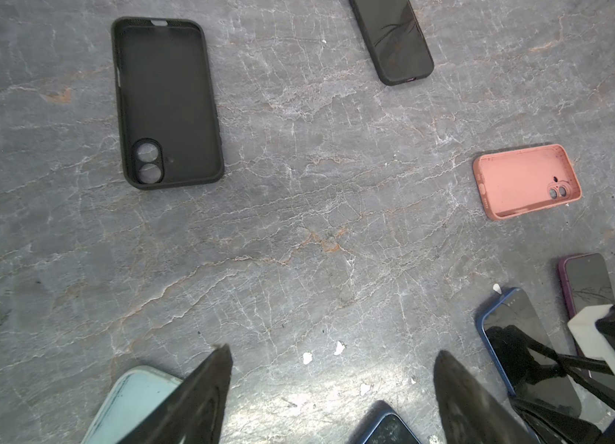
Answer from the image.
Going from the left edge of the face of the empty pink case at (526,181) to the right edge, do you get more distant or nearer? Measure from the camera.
more distant
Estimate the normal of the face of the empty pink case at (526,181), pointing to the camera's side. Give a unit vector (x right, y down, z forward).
(0.16, -0.15, -0.98)
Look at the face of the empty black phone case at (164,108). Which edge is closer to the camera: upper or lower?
lower
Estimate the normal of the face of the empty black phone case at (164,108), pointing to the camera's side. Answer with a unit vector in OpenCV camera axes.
(0.14, -0.16, -0.98)
